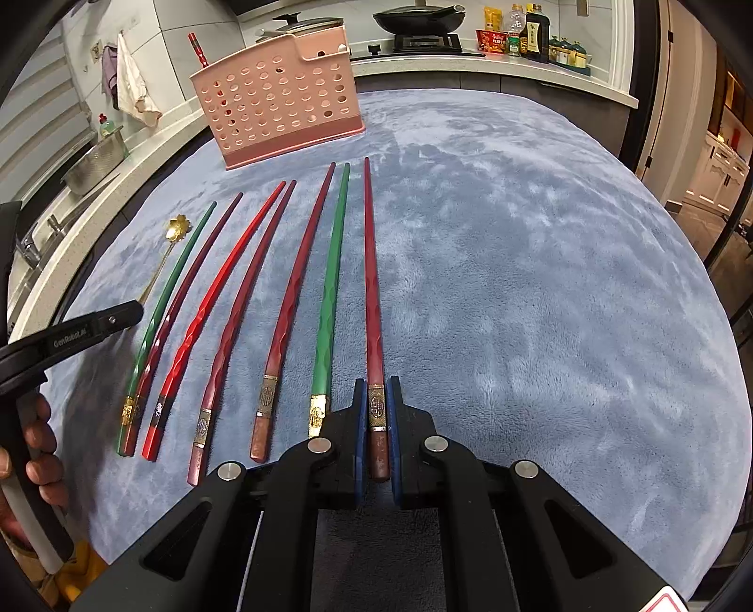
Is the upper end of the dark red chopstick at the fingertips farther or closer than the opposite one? Farther
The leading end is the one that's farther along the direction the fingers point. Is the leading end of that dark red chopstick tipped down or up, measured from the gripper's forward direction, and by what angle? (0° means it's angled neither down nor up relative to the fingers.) 40 deg up
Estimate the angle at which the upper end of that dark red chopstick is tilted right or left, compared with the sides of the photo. 2 deg left
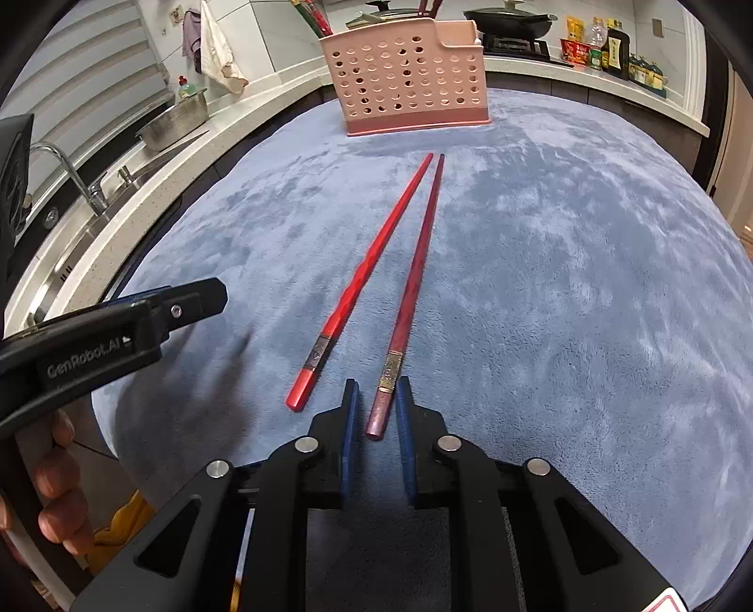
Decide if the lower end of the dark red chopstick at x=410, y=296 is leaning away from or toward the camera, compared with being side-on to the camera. Toward
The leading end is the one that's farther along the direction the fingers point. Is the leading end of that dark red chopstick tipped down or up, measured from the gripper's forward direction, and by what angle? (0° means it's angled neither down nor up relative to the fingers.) 43 deg up
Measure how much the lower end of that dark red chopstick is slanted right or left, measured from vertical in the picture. 14 deg left
